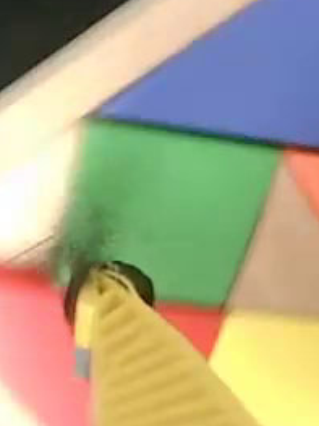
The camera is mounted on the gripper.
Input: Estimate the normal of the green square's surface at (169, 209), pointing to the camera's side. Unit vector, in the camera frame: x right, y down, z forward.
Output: [0.20, 0.52, -0.83]
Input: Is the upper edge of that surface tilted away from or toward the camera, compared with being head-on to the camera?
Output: toward
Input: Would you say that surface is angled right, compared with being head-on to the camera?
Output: yes
